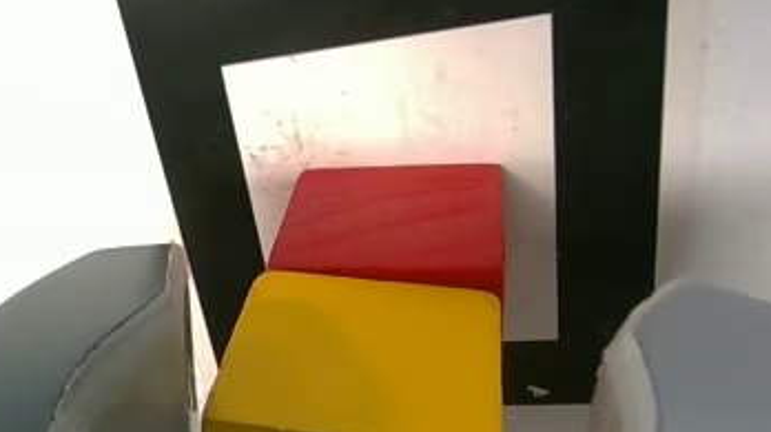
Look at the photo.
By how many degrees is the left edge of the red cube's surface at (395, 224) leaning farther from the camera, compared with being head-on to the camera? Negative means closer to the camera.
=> 4
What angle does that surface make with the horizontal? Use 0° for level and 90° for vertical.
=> 87 degrees
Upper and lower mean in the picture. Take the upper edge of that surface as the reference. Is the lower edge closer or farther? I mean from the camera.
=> closer
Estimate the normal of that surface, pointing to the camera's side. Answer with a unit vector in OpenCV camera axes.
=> [-0.05, -0.86, -0.50]
